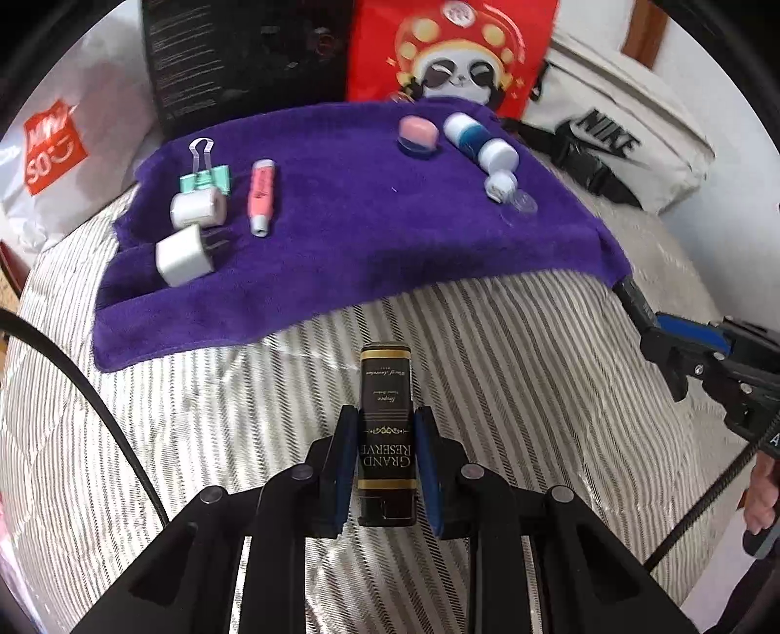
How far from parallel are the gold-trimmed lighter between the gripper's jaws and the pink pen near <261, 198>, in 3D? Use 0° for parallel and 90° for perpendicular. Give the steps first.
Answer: Ends: upper <386, 342>; lower <382, 527>
Axis, lower to upper (right, down, forward): (0.01, -0.89, 0.46)
Other ends: upper <265, 159>; lower <259, 237>
Other axis, lower to upper: (-0.23, -0.88, 0.42)
Result: 14°
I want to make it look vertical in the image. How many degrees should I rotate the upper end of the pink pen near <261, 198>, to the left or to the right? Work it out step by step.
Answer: Ends: upper <265, 159>; lower <259, 237>
Result: turn it 4° left
